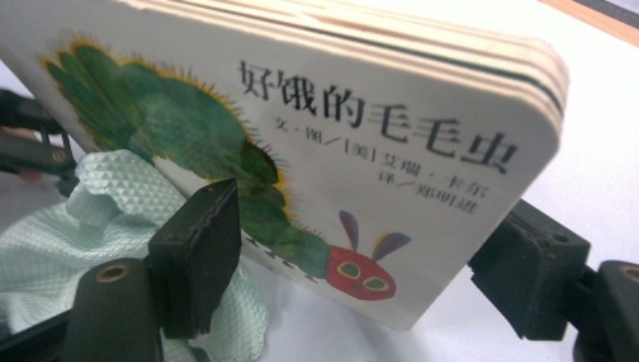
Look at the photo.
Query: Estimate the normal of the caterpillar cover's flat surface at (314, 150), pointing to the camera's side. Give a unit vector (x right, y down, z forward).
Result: x=-0.46, y=0.70, z=-0.55
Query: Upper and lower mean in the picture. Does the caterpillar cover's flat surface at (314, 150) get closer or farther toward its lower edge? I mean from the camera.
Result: farther
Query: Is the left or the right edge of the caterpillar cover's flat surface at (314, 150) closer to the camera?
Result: right
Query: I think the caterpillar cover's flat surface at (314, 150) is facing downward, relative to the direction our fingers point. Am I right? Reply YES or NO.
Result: YES
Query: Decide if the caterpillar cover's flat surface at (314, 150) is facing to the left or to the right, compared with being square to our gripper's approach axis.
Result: left
